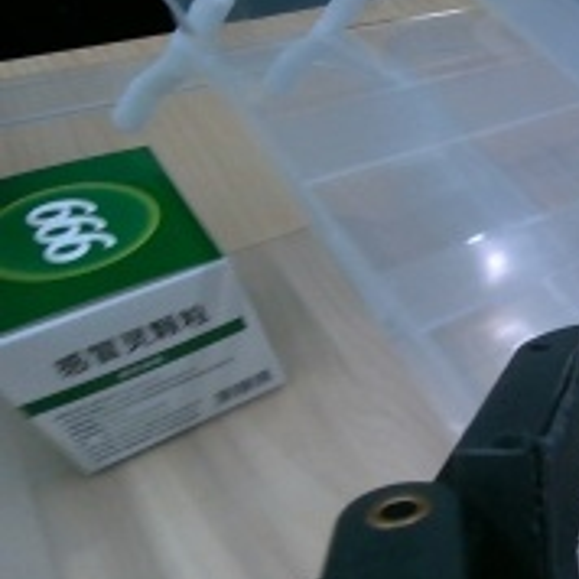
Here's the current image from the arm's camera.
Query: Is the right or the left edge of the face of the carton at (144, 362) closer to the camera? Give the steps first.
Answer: Normal (right, down, forward): x=0.32, y=0.59, z=-0.74
Result: the left edge
